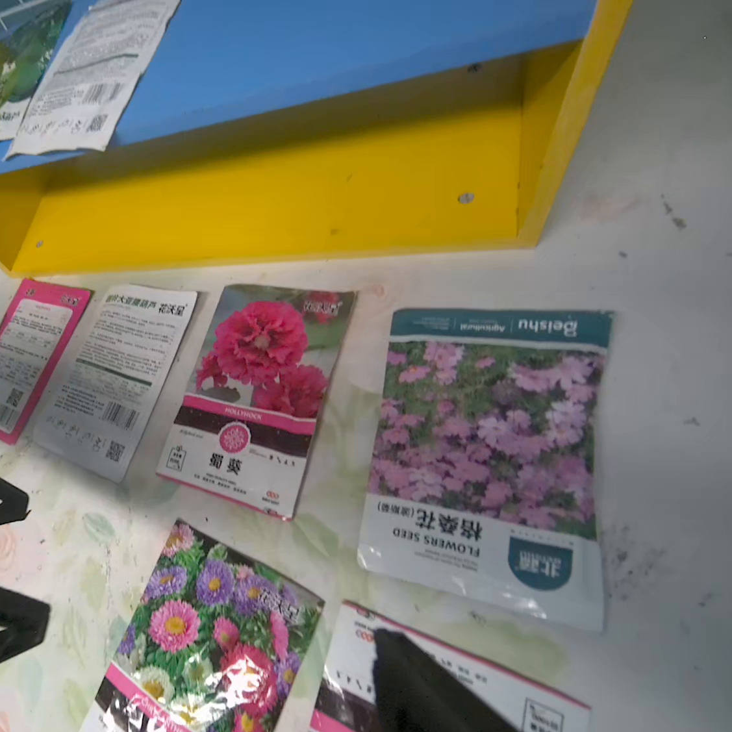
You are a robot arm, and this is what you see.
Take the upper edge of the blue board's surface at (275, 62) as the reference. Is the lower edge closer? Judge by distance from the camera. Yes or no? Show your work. Normal (right, down, forward): [-0.03, -0.44, -0.90]
Result: yes
